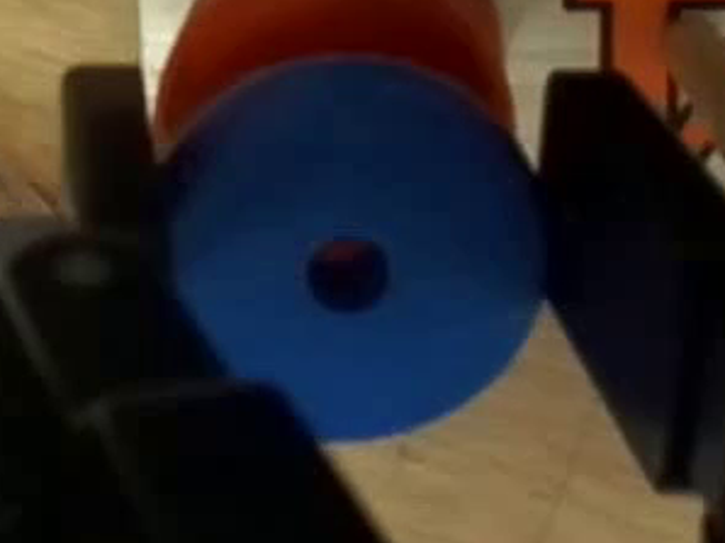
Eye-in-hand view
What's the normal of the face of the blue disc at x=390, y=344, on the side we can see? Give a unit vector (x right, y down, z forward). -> x=0.09, y=0.39, z=-0.92
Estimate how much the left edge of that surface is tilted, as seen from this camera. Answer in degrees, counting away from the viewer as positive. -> -6
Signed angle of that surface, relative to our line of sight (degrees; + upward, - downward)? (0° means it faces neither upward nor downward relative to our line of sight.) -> -25
